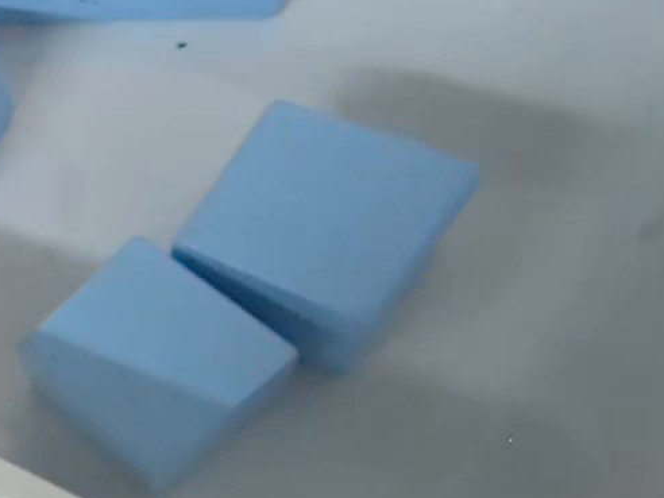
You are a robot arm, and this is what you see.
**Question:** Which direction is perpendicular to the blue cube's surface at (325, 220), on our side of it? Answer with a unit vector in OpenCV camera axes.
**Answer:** [0.12, -0.36, -0.92]

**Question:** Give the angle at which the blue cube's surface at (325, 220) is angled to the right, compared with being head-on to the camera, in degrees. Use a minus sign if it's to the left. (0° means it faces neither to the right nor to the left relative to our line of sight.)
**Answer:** 7

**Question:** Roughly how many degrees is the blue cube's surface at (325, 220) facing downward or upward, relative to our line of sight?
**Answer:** 23 degrees up

